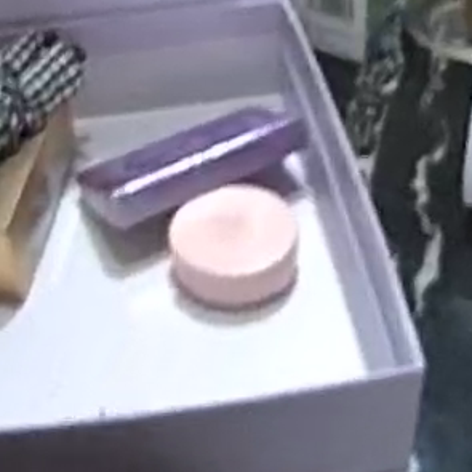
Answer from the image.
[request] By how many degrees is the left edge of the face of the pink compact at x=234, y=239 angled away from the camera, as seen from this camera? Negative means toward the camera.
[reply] 7
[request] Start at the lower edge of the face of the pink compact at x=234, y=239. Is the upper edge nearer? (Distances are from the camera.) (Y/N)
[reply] N
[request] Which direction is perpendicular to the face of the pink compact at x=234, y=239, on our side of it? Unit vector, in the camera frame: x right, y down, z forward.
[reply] [-0.09, -0.67, -0.73]
